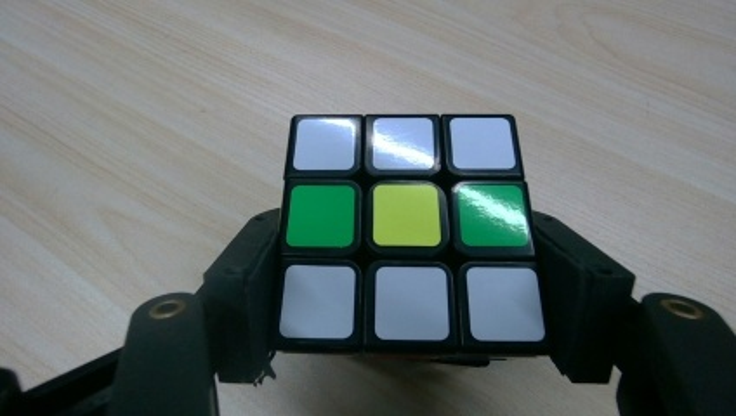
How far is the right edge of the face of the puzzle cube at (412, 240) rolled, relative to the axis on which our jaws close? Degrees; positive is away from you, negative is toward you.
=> -3
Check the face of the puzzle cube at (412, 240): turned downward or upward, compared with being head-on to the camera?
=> Up.
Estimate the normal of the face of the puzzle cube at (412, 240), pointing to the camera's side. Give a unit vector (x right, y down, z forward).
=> (-0.05, -0.36, -0.93)
